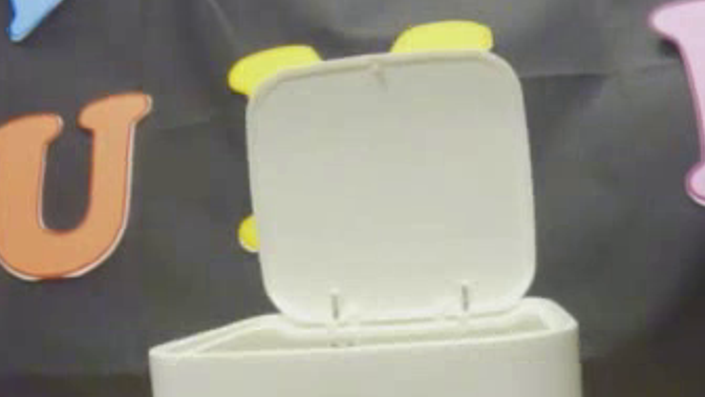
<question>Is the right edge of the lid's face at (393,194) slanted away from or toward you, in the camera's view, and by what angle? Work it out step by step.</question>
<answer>Normal (right, down, forward): [-0.21, -0.01, -0.98]
Result: toward me by 9°</answer>
